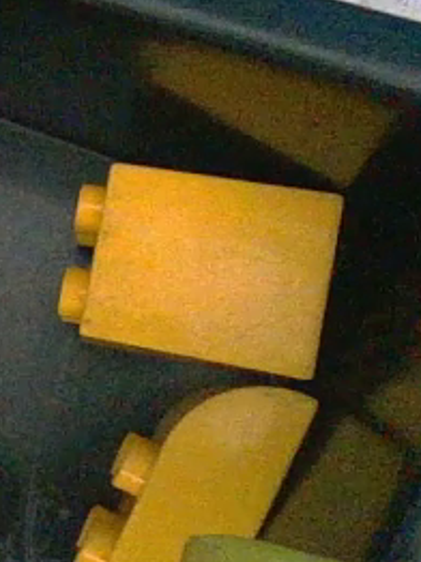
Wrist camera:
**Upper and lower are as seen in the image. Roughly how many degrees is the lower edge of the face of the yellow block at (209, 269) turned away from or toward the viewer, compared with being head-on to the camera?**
6° toward

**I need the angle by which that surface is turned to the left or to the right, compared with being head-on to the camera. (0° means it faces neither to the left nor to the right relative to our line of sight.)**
5° right

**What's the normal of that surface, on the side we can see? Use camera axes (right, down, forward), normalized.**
(0.09, -0.10, -0.99)

